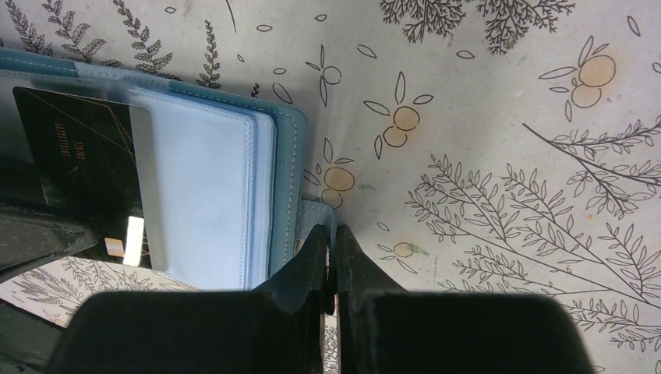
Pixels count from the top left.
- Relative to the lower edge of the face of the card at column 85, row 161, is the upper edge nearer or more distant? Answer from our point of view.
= Nearer.
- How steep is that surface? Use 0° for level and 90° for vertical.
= 7°.
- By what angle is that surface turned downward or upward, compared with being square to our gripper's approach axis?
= Upward by 21°.
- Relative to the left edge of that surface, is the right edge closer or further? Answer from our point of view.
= Closer.
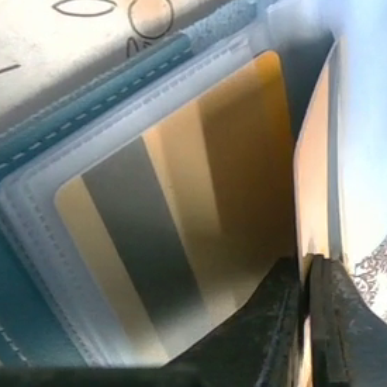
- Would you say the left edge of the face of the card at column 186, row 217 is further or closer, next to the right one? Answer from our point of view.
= Closer.
